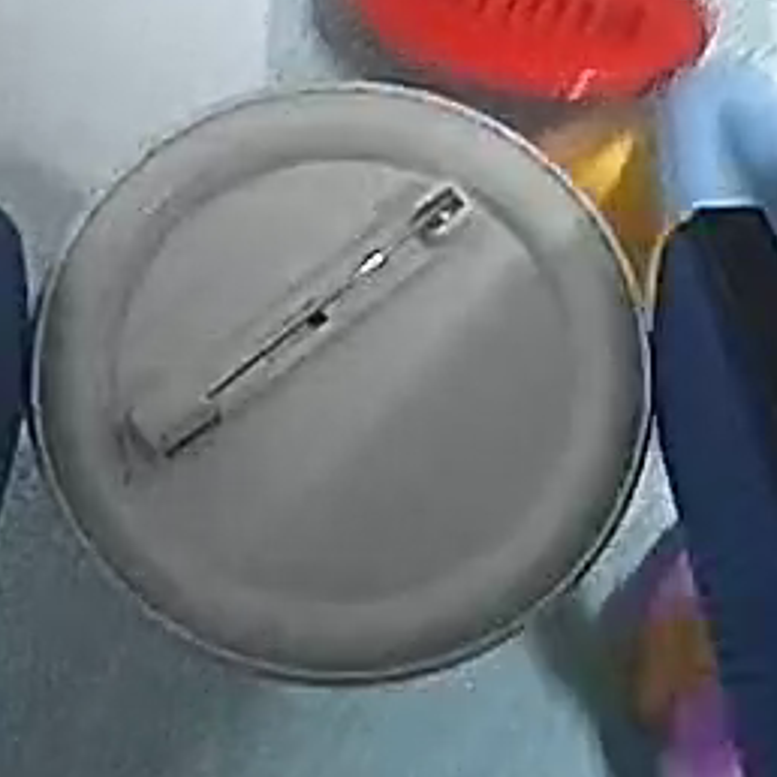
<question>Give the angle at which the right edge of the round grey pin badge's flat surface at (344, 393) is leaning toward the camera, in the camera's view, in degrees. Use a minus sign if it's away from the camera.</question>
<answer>-2</answer>
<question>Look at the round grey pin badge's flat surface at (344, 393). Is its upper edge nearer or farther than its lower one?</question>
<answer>farther</answer>
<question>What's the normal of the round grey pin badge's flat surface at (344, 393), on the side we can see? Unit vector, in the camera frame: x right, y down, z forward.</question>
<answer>x=0.06, y=-0.15, z=-0.99</answer>
